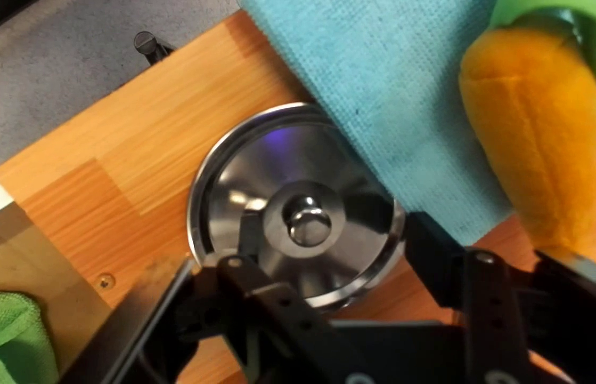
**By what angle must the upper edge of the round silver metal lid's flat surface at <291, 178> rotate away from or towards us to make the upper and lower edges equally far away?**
Turn it 13 degrees away from us.

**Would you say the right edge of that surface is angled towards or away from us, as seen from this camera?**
Away from us.

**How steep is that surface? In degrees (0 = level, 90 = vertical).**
2 degrees.

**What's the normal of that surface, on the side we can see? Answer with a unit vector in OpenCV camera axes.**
[0.15, 0.26, -0.95]

